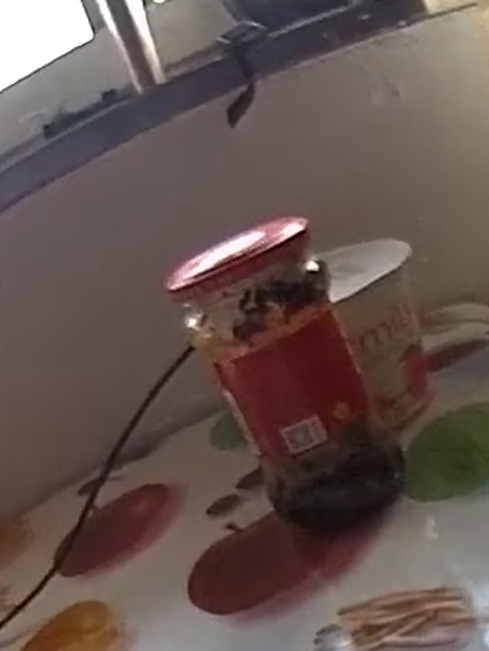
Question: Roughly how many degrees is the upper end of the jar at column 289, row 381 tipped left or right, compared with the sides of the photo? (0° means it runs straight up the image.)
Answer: 23 deg left.

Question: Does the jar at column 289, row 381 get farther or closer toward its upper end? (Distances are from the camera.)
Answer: Closer.

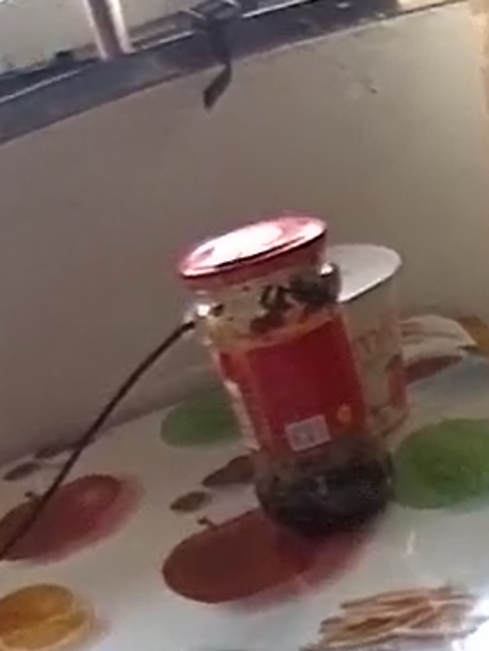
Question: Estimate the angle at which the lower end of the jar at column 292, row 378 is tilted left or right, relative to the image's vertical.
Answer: 20 deg right.

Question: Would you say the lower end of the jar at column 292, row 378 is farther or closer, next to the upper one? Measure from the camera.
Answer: Farther.

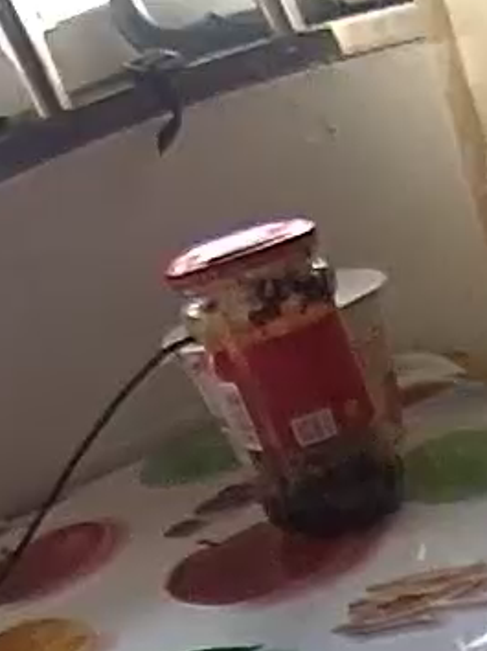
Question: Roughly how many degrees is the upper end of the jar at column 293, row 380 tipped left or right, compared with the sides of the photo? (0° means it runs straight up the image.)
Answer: 22 deg left.

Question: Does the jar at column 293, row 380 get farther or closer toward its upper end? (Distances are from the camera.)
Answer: Closer.

